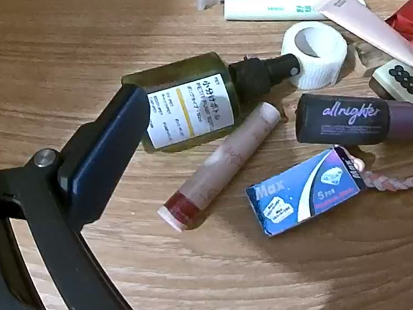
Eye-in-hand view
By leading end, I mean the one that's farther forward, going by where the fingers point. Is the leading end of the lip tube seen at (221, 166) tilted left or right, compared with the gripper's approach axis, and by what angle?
Right by 33°.
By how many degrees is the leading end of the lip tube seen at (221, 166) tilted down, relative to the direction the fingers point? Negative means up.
-17
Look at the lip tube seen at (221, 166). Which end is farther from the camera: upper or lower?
Upper.
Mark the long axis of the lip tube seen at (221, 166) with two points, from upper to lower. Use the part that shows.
(273, 105) and (168, 223)
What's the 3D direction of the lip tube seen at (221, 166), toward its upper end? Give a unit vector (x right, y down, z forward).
[0.64, -0.71, 0.29]
